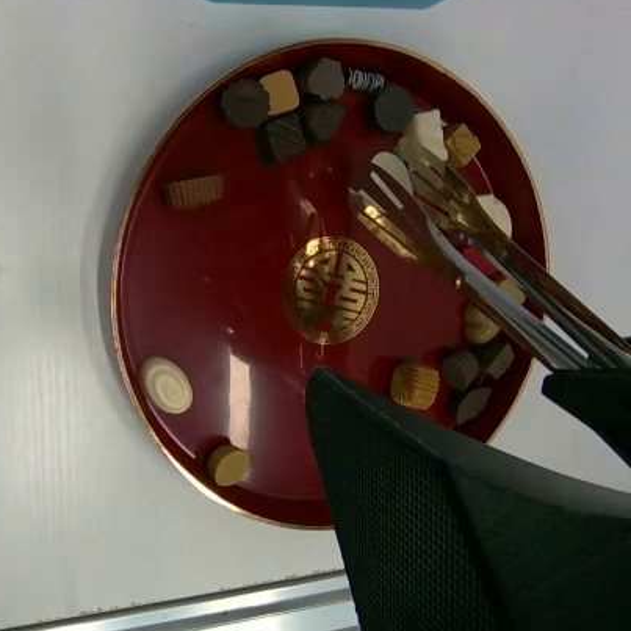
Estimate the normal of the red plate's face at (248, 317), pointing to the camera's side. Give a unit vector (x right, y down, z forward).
x=0.51, y=0.11, z=-0.85

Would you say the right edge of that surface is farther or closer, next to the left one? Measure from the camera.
farther

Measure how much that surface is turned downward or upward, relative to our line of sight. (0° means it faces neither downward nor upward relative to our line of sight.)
7 deg down

